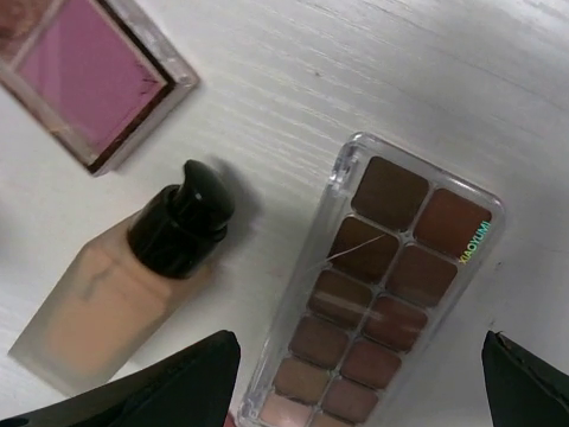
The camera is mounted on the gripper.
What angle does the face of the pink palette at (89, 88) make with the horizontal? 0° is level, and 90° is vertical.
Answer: 8 degrees
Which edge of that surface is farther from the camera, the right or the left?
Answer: left
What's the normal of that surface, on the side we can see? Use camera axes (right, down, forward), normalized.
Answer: (-0.40, 0.24, -0.88)
